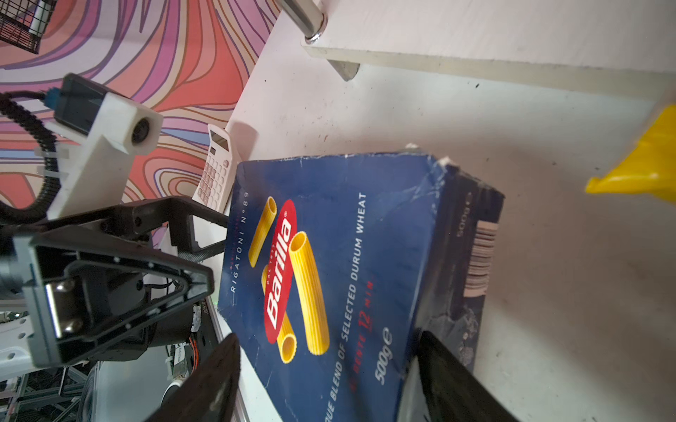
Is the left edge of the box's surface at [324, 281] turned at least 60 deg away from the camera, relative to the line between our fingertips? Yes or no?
no
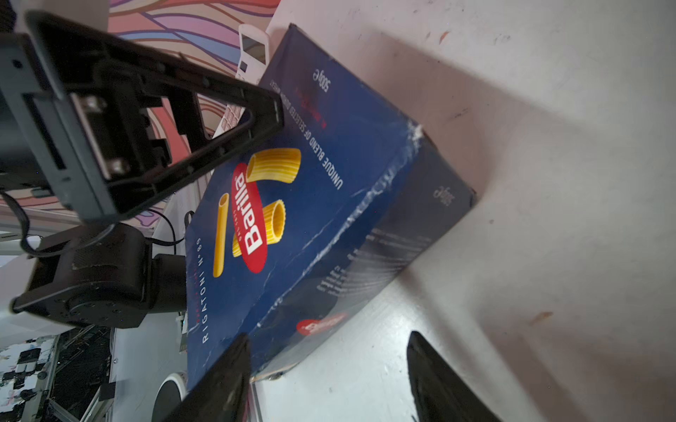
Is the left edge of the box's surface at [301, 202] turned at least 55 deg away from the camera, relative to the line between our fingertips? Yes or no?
no
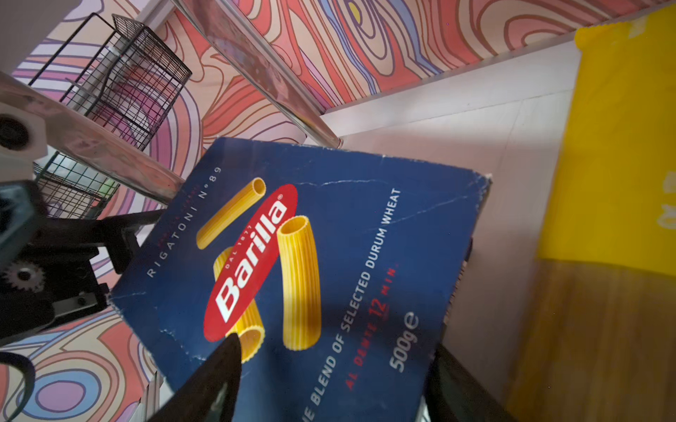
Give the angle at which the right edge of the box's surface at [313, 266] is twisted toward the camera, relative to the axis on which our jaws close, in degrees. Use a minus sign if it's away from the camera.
26
